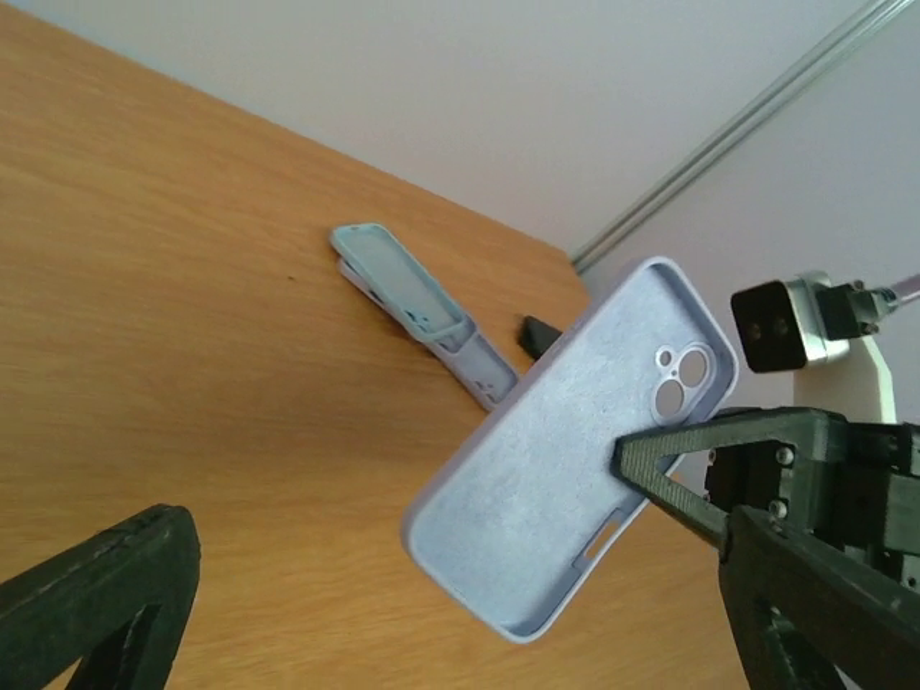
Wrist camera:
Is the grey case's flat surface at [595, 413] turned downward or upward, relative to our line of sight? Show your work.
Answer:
Normal (right, down, forward): [0.41, 0.14, -0.90]
Result: Downward
